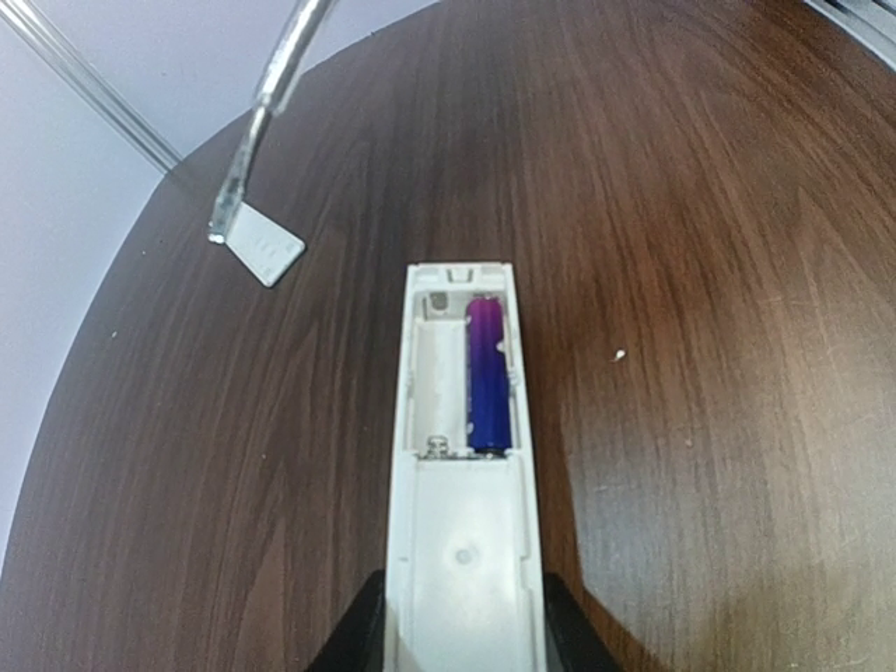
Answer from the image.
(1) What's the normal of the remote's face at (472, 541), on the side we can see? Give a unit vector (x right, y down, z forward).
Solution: (-0.06, -0.66, -0.75)
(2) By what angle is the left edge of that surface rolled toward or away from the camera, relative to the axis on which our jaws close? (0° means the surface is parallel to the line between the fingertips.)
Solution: 2 degrees away from the camera
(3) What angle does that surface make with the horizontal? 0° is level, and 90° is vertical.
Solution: 25 degrees
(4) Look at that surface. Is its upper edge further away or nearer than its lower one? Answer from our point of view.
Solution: further away
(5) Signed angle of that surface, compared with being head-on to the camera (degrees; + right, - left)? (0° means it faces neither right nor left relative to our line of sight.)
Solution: -1
